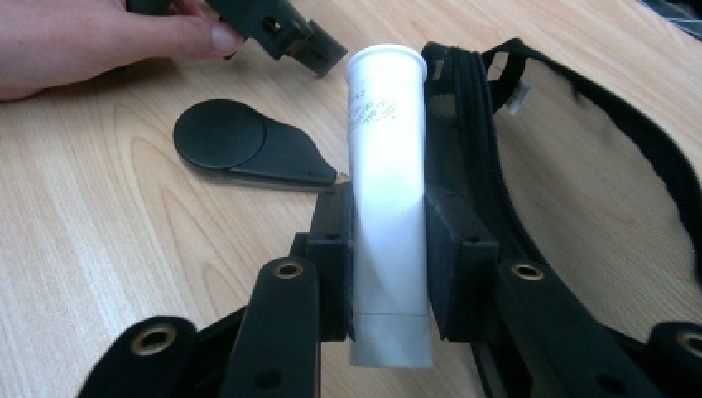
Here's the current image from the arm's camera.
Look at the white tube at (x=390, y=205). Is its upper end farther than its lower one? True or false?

True

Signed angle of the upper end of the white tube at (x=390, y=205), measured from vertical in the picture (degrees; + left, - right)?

-1

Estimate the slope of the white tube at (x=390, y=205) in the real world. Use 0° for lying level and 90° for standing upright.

15°

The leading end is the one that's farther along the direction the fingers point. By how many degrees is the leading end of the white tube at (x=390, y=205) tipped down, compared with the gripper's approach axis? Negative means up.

-58

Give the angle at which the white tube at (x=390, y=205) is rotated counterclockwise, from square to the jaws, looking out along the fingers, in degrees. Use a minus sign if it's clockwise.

-2

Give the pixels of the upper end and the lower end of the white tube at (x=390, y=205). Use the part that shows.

(x=391, y=45) and (x=387, y=367)

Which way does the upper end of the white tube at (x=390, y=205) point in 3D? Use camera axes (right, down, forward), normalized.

[0.04, -0.97, 0.25]

